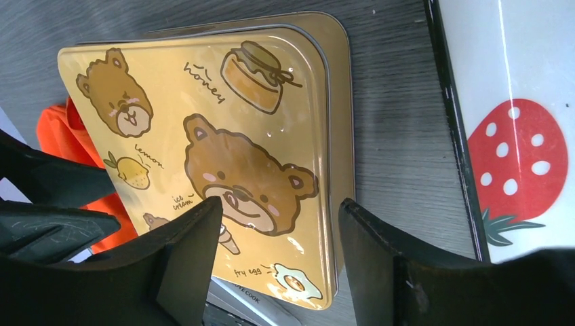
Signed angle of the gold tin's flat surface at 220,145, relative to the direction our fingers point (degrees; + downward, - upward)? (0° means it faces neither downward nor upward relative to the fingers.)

-15

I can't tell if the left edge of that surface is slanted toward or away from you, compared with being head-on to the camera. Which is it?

away

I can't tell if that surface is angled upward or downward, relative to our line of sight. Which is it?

down

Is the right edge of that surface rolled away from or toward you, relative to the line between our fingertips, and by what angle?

27° toward

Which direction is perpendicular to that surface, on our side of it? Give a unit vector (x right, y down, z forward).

(-0.44, 0.50, -0.74)

